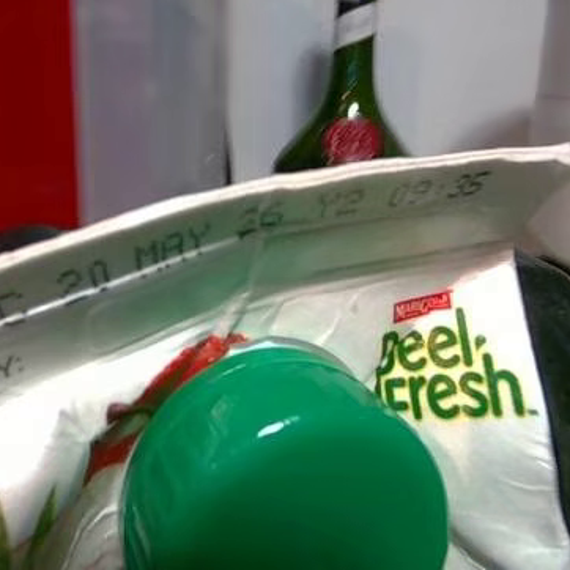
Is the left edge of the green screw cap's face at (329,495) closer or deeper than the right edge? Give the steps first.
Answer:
Normal (right, down, forward): (0.29, 0.27, -0.92)
Result: closer
